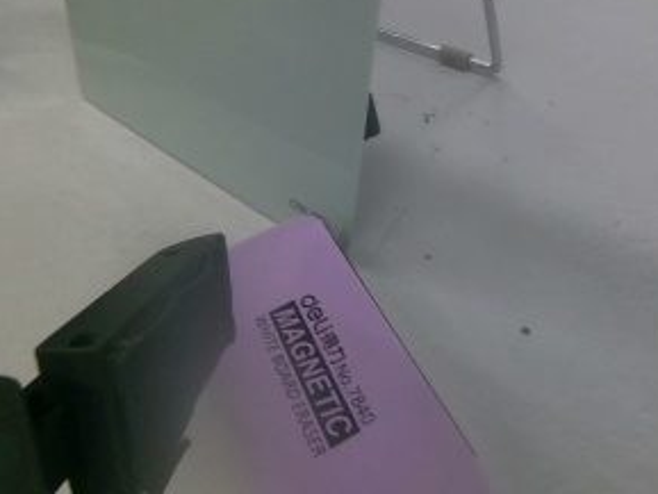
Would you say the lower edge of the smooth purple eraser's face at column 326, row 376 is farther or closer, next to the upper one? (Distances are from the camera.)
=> closer
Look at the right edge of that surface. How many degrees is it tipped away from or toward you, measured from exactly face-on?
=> toward by 13 degrees
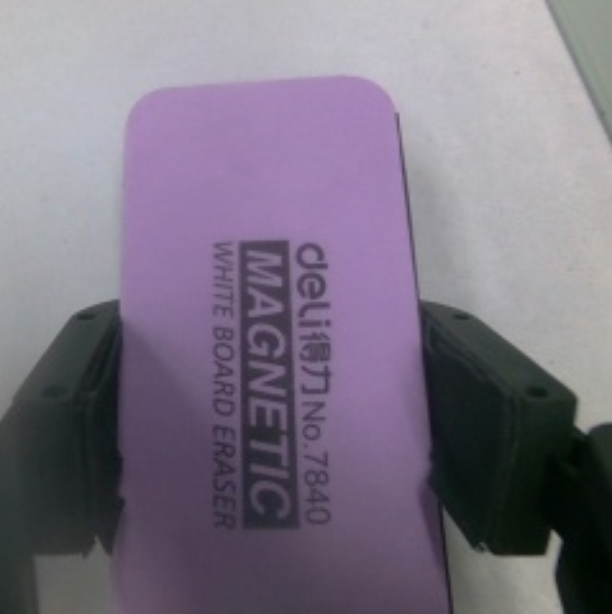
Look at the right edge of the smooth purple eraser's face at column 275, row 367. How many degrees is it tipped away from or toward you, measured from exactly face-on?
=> away by 1 degree
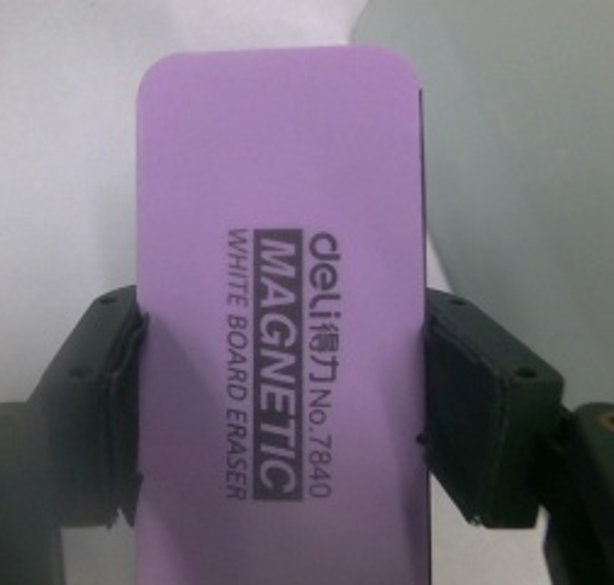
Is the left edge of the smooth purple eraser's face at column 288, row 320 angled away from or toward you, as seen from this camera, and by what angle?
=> toward by 1 degree
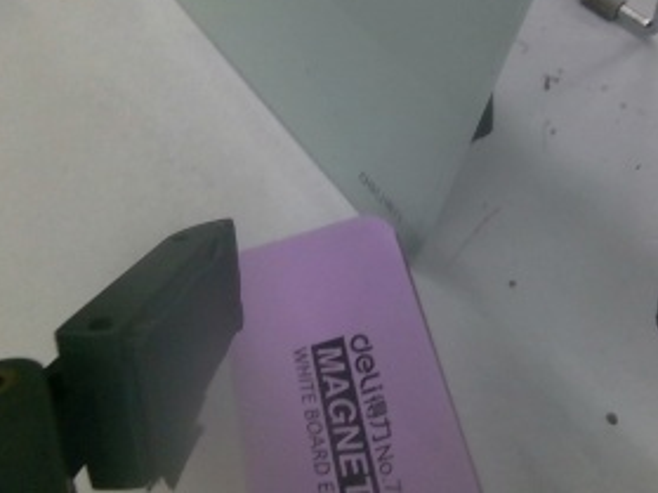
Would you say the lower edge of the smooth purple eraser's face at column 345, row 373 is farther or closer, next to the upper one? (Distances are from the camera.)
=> closer
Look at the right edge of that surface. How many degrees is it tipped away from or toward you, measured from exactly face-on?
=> toward by 10 degrees
